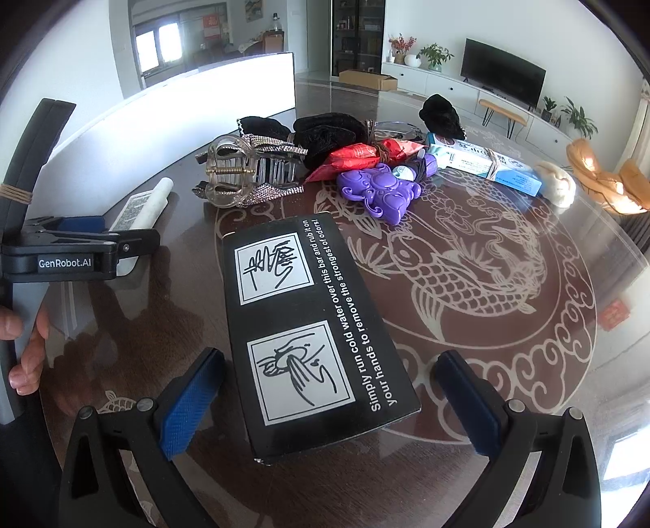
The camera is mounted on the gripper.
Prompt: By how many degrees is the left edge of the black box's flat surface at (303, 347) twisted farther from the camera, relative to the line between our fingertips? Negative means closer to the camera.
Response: 0

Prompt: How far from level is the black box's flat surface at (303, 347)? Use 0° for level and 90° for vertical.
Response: 1 degree

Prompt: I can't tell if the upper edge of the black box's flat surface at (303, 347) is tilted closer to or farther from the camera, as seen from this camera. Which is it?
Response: farther

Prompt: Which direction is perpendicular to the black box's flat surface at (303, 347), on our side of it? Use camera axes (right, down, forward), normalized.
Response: x=-0.02, y=-0.61, z=-0.79

